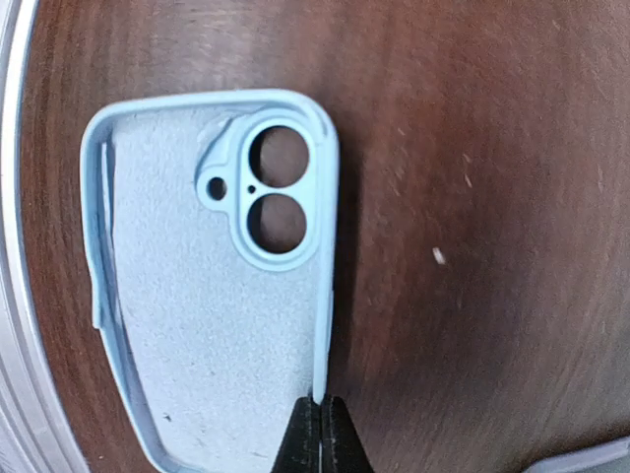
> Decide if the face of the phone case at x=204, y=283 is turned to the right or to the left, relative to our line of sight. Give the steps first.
Normal (right, down, forward): x=-0.08, y=0.23, z=-0.97
Result: to the left
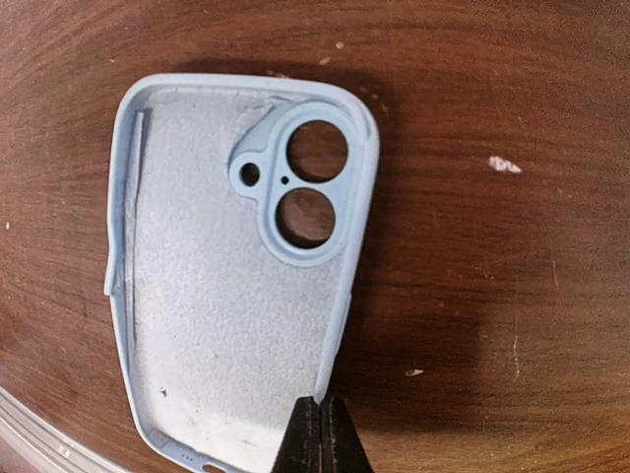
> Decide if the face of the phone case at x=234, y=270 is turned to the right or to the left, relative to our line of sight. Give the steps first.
Normal (right, down, forward): x=-0.20, y=0.21, z=-0.96
Result: to the left
